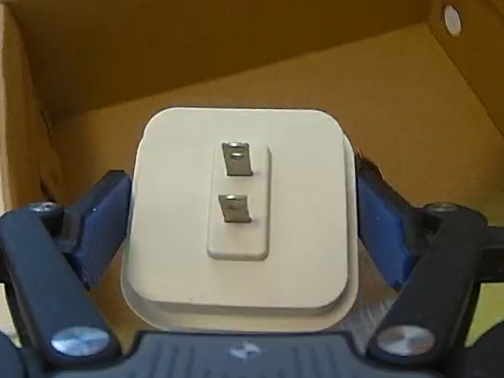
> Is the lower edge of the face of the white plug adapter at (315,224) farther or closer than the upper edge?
closer
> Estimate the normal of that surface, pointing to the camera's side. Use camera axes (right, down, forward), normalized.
x=0.00, y=-0.44, z=-0.90
